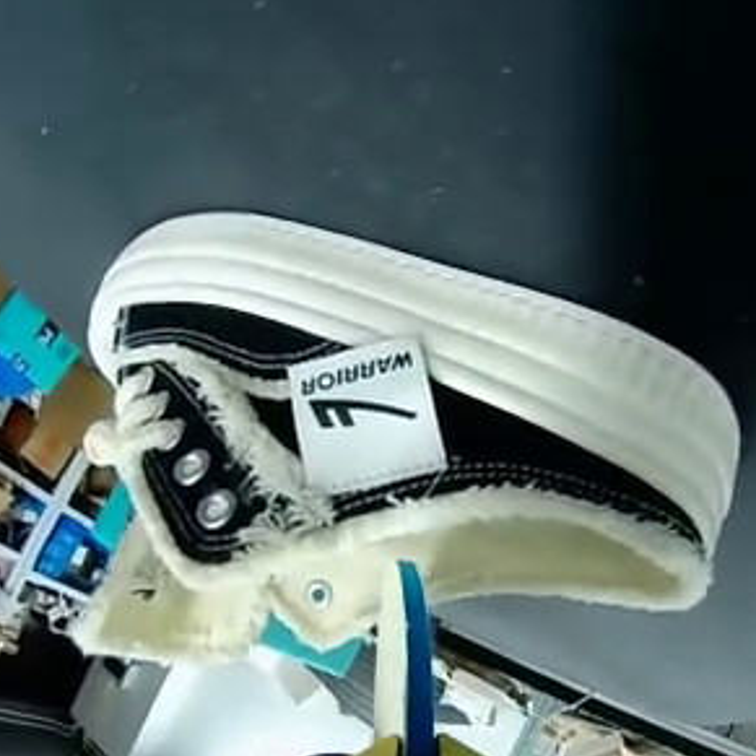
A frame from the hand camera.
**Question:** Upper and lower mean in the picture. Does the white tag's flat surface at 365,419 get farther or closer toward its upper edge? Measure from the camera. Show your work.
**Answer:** Normal (right, down, forward): x=-0.16, y=-0.29, z=-0.94
Result: farther

